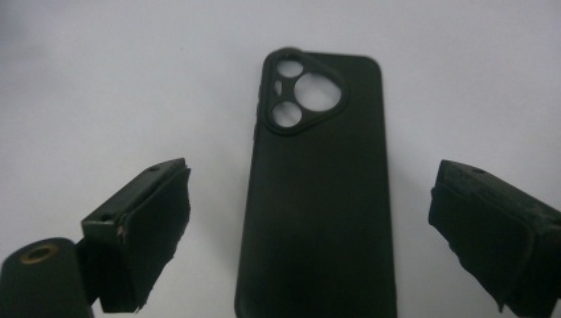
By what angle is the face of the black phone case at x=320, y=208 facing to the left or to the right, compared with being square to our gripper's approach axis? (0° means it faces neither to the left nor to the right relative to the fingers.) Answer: Left by 1 deg
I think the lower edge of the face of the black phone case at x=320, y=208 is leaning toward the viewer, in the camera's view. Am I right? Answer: Yes
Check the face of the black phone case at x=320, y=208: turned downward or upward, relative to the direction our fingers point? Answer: Up
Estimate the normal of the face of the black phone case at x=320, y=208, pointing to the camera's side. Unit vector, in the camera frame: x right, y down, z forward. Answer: (0.00, -0.36, -0.93)
